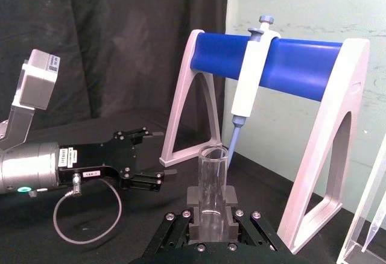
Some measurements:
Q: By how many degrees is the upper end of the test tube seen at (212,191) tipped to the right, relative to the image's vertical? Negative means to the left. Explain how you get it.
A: Ends: upper (213,145); lower (212,241)
Result: 1
